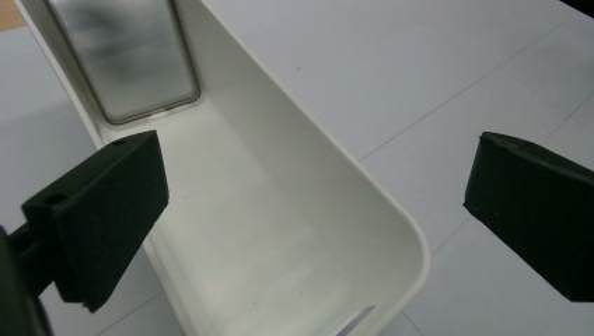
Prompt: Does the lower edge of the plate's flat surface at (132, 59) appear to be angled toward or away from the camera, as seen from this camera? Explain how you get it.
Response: Normal (right, down, forward): [0.51, 0.46, -0.73]
Result: away

